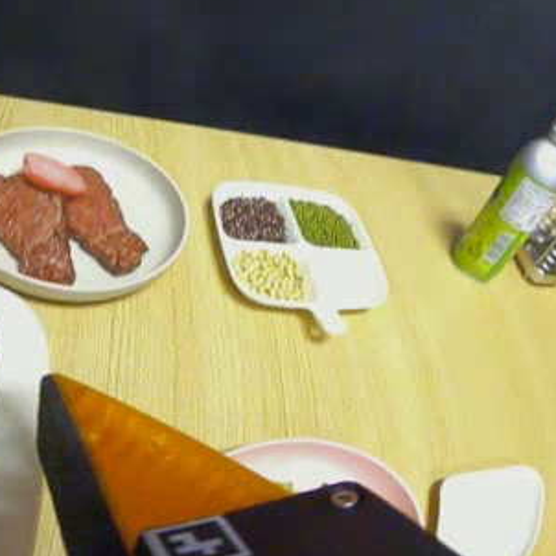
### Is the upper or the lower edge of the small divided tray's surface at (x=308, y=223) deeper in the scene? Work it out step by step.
Normal (right, down, forward): [0.39, -0.63, -0.68]
Result: Upper

